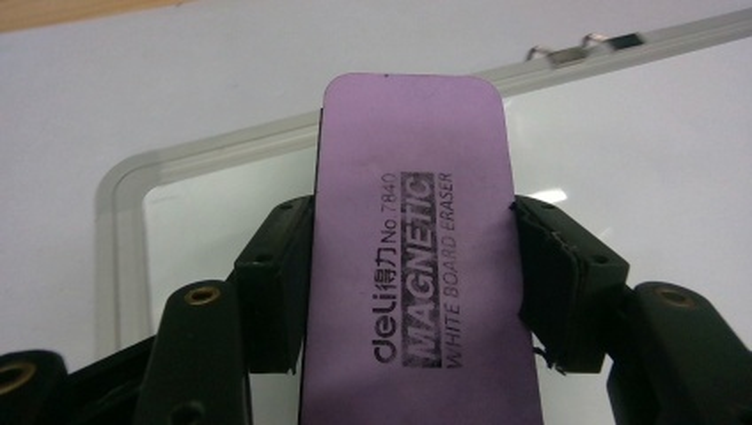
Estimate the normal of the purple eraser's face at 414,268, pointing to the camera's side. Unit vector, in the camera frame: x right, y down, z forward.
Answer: [0.03, -0.39, -0.92]
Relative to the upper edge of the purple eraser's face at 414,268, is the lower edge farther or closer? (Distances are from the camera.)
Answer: Closer
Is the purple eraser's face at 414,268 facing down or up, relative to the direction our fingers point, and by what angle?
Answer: Up by 40 degrees
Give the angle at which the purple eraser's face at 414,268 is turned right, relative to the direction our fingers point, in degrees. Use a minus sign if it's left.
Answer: 2
